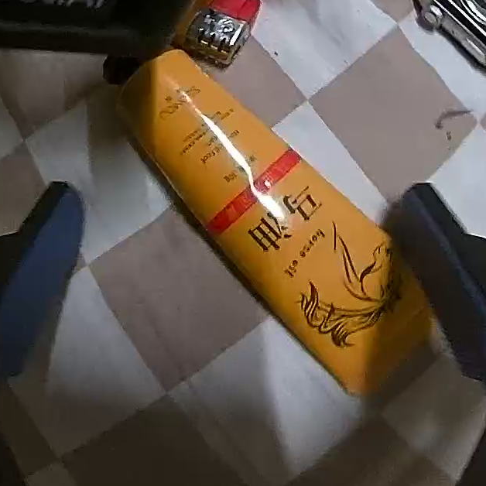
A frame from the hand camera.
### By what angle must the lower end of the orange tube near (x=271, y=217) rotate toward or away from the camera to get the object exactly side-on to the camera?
Turn it 5 deg toward the camera

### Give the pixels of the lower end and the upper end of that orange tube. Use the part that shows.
(x=410, y=357) and (x=139, y=69)

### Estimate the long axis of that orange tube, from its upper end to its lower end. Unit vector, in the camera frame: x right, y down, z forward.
[0.67, 0.74, 0.07]

